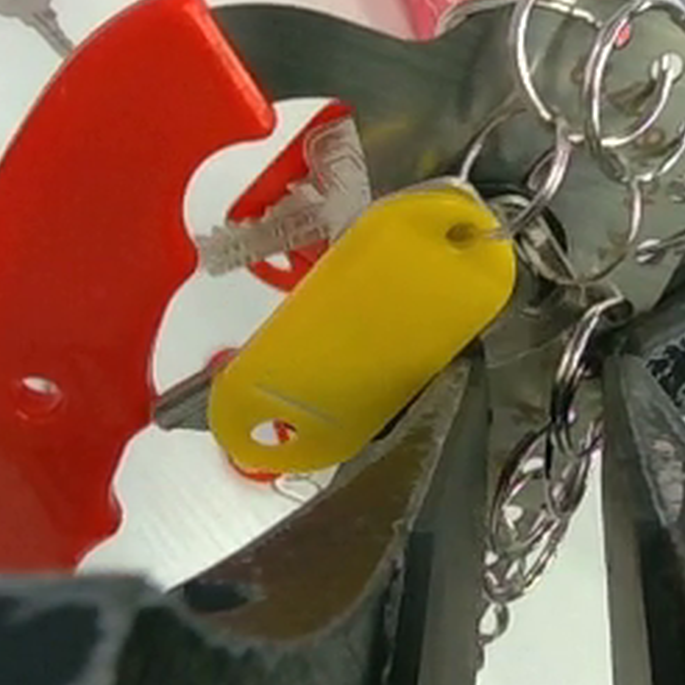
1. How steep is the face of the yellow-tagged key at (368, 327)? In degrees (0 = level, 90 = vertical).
72 degrees.
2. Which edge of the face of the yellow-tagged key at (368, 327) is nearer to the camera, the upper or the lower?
Upper.
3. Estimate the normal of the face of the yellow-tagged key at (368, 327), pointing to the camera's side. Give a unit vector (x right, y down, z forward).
(-0.08, 0.59, -0.80)
